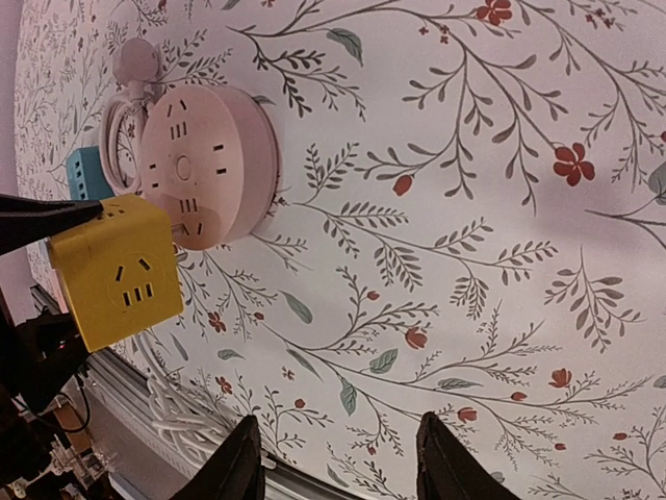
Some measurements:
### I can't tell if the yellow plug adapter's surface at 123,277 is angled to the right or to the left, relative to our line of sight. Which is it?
To the right.

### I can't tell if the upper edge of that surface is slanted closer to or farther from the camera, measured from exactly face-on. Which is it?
Closer to the camera.

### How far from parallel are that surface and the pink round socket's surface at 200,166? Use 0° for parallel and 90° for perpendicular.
79 degrees.

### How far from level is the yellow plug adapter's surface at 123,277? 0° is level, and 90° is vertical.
79 degrees.

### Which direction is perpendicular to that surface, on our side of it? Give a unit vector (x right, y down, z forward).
(0.77, 0.29, -0.57)

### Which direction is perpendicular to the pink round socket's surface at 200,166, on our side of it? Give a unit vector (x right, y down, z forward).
(-0.48, 0.26, -0.84)

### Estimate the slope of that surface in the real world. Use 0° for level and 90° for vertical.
0 degrees.

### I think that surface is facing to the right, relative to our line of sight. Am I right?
No.

